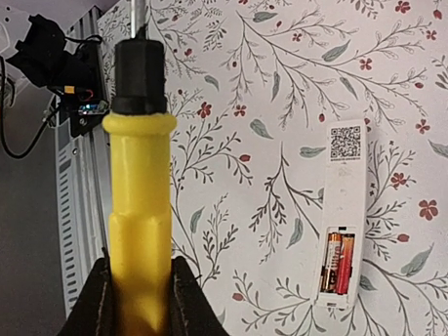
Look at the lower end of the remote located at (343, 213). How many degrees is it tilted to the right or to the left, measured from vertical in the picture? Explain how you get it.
Ends: lower (330, 308); upper (347, 119)
Result: 5° to the left
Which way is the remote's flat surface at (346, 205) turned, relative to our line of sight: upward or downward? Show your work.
Normal (right, down, forward): [-0.45, -0.28, -0.85]
Result: Upward
